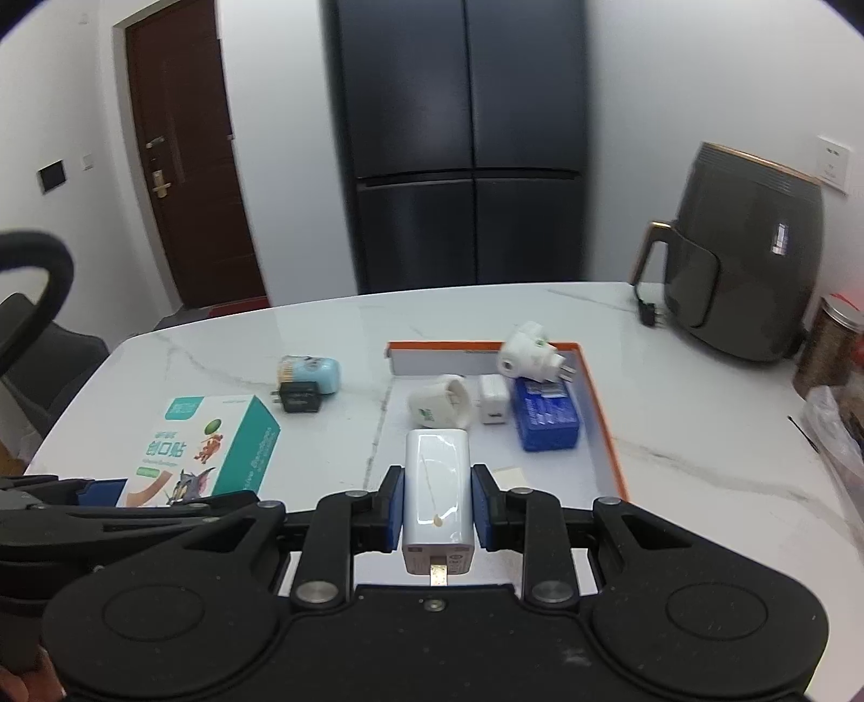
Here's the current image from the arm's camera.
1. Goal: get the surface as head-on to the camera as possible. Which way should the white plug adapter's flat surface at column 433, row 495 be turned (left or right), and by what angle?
turn it left by 1°
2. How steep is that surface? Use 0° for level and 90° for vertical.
5°
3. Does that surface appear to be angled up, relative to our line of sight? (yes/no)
yes
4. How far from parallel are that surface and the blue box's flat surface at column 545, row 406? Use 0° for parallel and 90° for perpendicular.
5°
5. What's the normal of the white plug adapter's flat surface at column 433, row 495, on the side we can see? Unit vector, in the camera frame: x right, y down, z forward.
(0.02, -0.82, -0.57)
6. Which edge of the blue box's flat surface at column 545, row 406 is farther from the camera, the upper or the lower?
the upper edge
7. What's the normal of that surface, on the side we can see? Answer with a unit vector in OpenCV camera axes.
(-0.06, -0.81, -0.58)
